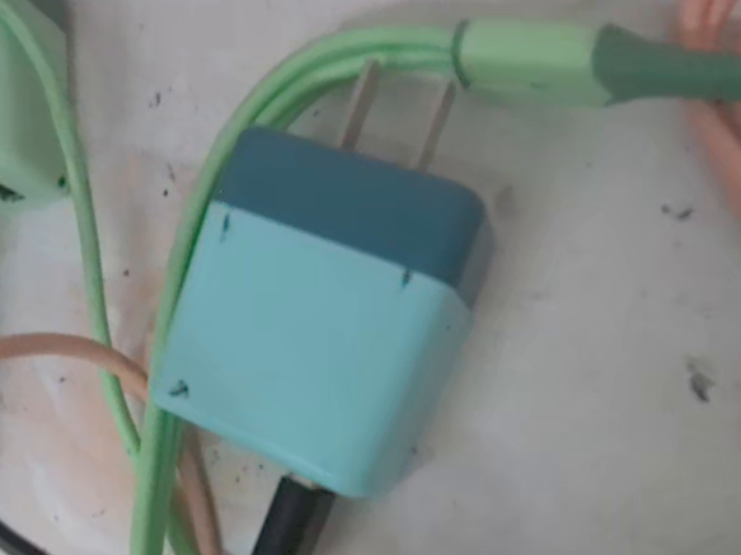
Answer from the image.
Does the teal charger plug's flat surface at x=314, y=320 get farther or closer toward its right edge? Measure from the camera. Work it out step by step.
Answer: Normal (right, down, forward): (-0.23, -0.19, -0.95)
Result: Closer
